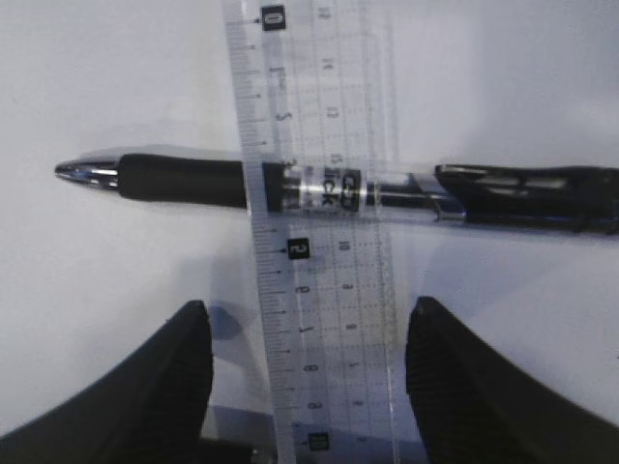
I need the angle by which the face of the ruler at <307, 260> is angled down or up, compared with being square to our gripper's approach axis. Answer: up by 15 deg
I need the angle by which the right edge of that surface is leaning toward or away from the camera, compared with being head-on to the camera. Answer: away from the camera by 3 deg
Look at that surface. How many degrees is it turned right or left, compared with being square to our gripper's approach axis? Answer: right by 2 deg
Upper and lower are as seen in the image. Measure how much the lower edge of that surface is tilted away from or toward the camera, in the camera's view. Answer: away from the camera by 15 deg
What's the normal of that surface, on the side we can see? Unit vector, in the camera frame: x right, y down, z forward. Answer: [0.05, 0.20, -0.98]
